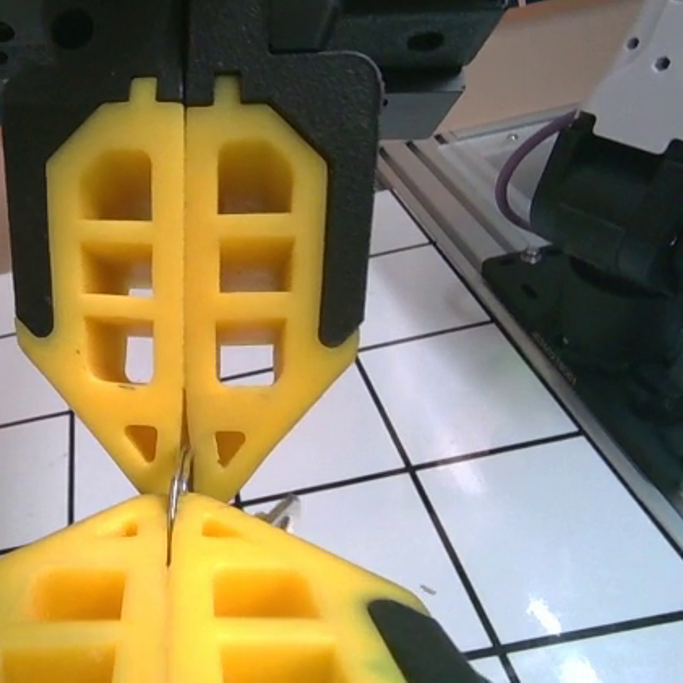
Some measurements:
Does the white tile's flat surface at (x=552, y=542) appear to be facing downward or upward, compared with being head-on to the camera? upward
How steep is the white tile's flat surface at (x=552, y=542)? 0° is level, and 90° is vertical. 0 degrees
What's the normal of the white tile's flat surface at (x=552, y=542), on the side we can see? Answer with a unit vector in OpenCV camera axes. [-0.01, -0.72, -0.69]
